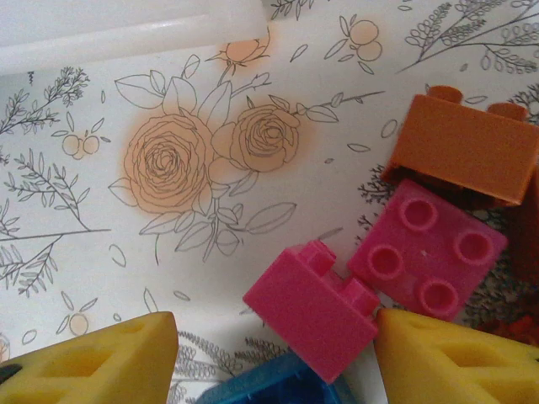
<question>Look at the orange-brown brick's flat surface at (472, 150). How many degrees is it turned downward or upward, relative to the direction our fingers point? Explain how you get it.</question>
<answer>Normal (right, down, forward): x=-0.24, y=-0.07, z=-0.97
Fingers: x=0.00, y=-0.42, z=0.91
Result: 29 deg upward</answer>
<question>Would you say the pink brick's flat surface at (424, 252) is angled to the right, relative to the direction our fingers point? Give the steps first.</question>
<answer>Normal (right, down, forward): x=-0.18, y=-0.15, z=-0.97
Fingers: x=0.00, y=-0.42, z=0.91
Result: No</answer>
